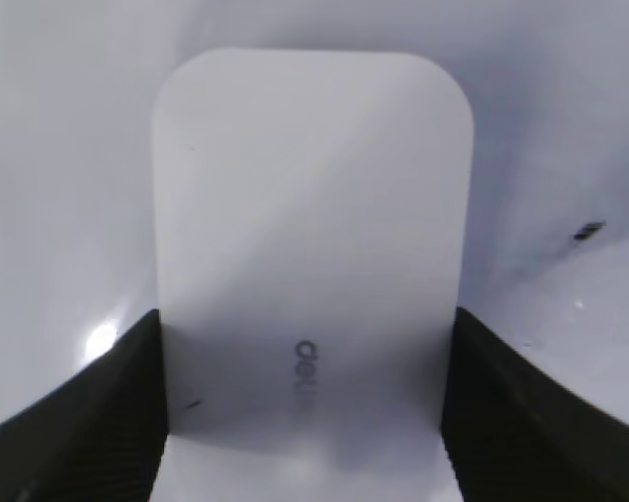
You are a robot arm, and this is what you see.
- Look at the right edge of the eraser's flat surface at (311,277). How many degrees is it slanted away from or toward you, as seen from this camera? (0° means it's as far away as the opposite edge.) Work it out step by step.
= Normal (right, down, forward): x=0.02, y=0.29, z=-0.96
Result: 1° away
